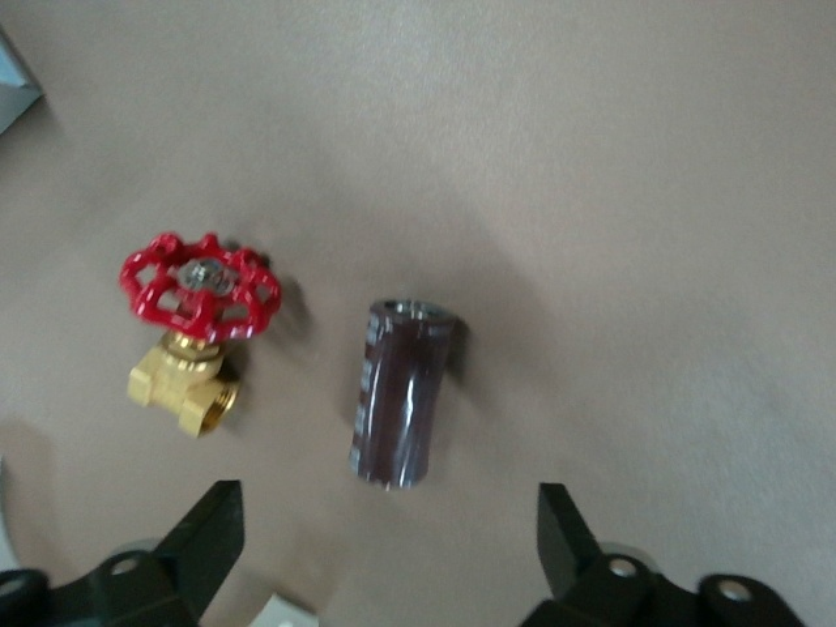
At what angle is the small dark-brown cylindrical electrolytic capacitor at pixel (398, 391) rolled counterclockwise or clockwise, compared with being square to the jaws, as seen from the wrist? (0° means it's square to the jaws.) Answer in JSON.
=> {"direction": "CW", "degrees": 9}
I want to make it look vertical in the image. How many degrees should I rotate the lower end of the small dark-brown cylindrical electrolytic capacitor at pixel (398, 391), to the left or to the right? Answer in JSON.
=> {"turn": "right", "degrees": 8}
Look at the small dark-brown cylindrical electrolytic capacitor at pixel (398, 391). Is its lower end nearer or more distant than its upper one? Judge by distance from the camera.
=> More distant.
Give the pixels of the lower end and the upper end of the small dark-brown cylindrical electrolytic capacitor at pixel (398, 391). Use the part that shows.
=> (384, 487) and (410, 300)
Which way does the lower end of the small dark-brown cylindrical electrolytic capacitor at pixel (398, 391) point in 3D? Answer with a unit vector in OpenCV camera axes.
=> [-0.14, 0.97, 0.22]
